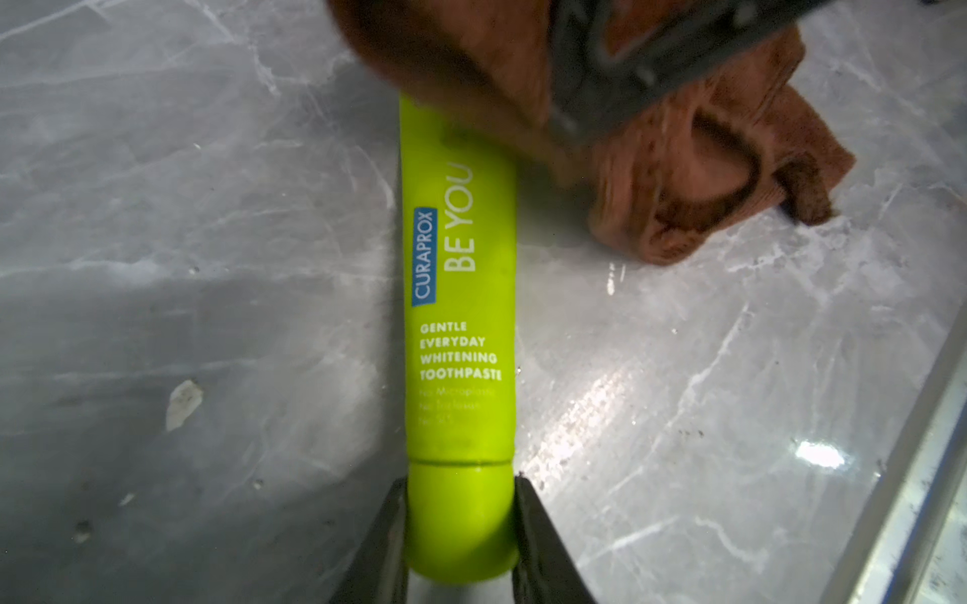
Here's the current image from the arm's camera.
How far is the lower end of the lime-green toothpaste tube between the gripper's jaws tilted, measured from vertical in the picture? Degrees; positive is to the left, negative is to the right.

-2

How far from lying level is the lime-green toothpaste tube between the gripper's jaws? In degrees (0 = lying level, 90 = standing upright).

2°

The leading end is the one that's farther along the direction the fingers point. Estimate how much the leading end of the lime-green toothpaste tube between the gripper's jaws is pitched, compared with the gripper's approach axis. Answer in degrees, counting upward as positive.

53

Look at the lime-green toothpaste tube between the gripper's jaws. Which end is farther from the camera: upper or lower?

upper

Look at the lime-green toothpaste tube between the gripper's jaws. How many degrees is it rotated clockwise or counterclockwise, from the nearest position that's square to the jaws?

2° CCW

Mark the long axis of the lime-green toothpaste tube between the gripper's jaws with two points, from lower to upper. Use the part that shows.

column 464, row 582 and column 451, row 99

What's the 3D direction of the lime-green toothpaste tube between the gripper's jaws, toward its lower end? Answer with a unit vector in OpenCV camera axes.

[0.04, 0.98, -0.18]

